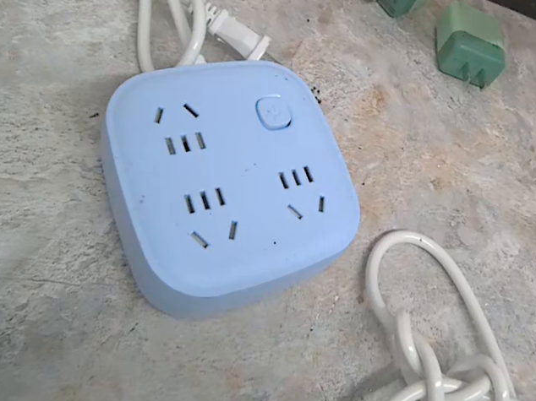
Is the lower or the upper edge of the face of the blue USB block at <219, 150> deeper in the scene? Upper
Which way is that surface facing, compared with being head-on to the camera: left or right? Right
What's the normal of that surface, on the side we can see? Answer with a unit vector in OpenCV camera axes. (0.30, -0.42, -0.86)
